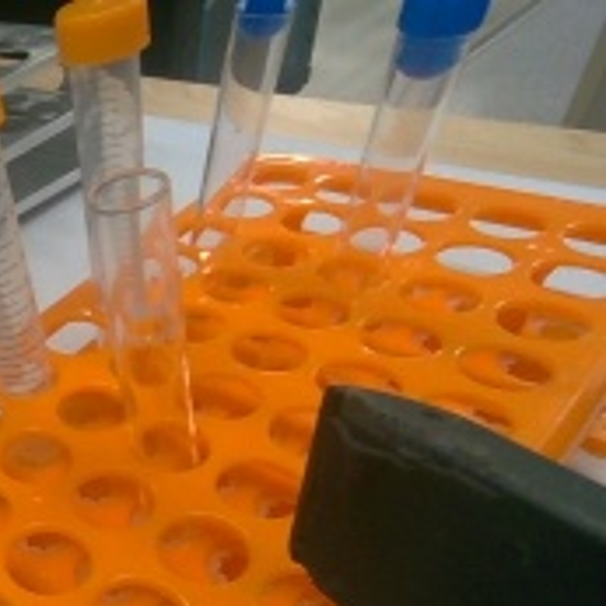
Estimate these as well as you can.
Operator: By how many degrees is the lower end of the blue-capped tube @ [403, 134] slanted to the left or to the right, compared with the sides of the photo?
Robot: to the left by 18°
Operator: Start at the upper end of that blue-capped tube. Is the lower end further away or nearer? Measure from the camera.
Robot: further away
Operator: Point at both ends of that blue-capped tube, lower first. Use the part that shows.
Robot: [364, 252] and [448, 1]
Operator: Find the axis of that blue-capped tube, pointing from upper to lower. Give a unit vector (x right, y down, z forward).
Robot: (-0.14, 0.71, 0.69)
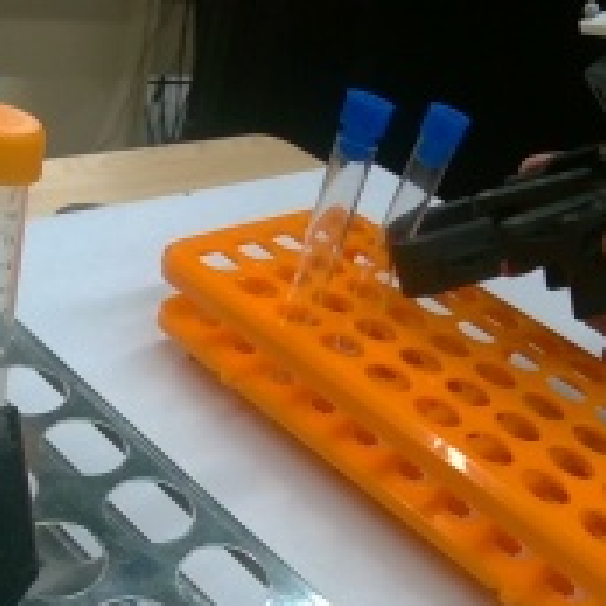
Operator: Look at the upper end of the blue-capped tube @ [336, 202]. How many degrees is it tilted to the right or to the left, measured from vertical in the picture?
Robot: to the right by 19°
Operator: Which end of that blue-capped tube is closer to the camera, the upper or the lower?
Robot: the upper end
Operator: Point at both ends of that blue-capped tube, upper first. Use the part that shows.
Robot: [373, 94] and [302, 302]
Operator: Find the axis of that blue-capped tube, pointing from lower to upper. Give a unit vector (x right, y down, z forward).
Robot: (0.29, -0.84, -0.46)
